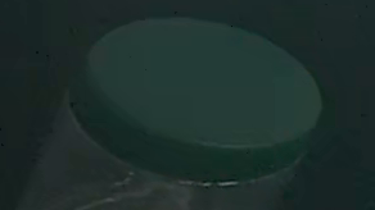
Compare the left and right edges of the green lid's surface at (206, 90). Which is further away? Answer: right
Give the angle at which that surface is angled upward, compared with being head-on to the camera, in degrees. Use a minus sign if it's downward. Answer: 44
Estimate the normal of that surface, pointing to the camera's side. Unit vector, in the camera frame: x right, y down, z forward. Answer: [0.26, -0.67, -0.70]
